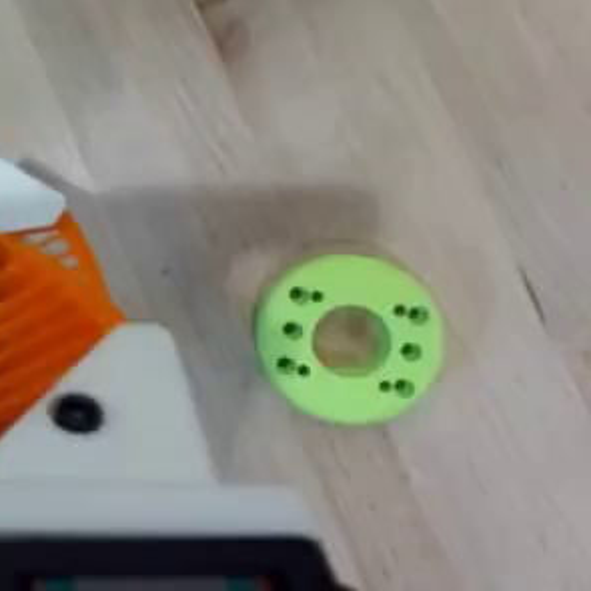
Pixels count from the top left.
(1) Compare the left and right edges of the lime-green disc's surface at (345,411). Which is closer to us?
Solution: left
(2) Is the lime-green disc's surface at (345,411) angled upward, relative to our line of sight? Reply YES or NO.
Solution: NO
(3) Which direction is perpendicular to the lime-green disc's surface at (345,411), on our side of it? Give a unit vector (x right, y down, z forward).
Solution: x=0.20, y=0.11, z=-0.97
